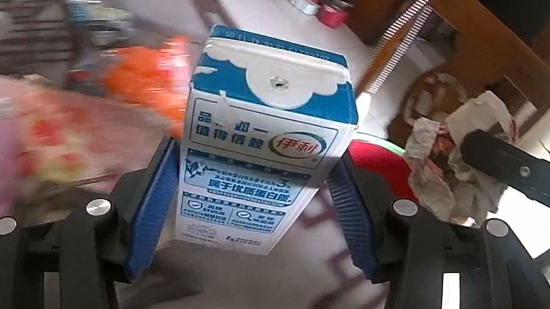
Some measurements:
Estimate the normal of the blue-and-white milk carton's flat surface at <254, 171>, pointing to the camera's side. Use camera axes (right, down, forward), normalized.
x=-0.04, y=0.77, z=-0.63
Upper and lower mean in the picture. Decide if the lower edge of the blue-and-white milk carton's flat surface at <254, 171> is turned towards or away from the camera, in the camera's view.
away
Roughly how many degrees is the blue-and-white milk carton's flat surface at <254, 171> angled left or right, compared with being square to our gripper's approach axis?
left by 6°
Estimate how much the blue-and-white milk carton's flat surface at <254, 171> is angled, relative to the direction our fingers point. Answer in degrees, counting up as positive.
-20
